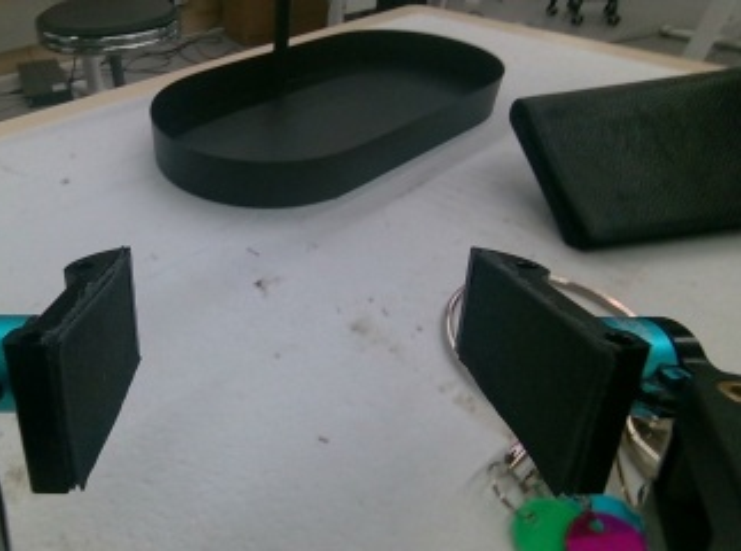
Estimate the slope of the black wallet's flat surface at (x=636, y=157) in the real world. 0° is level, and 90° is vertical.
30 deg
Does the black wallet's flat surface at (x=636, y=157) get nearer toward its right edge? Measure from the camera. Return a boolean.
false
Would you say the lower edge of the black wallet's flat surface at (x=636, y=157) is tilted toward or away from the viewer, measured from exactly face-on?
toward
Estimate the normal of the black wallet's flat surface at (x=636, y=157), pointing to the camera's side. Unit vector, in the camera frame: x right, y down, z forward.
(0.14, -0.33, -0.93)
